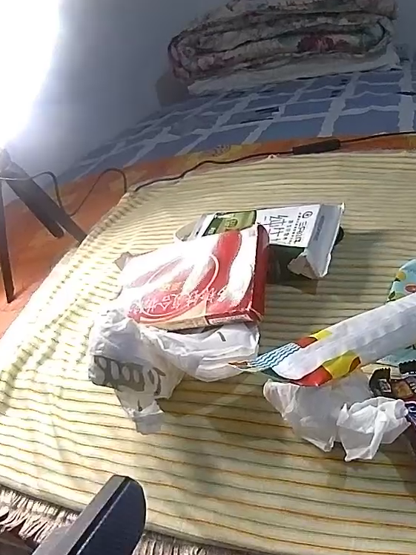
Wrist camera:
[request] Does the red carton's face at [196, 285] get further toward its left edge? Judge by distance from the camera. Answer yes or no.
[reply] Yes.
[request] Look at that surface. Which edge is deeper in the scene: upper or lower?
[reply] Upper.
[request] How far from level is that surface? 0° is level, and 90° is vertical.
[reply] 13 deg.
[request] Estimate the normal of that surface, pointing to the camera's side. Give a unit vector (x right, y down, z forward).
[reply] (-0.45, -0.65, -0.62)
